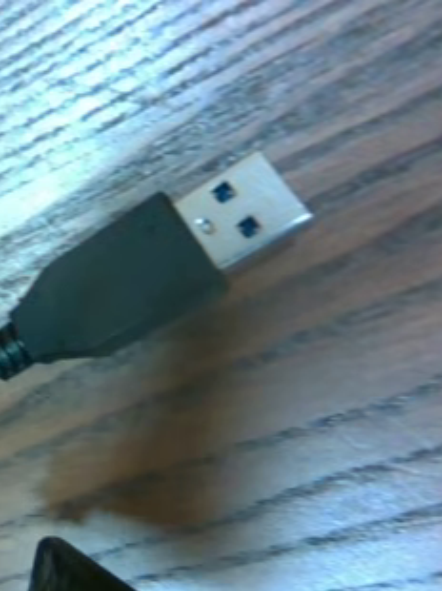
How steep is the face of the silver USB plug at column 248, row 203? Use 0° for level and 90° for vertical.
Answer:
13°
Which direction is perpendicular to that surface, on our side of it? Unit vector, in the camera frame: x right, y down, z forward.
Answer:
x=-0.05, y=-0.03, z=-1.00
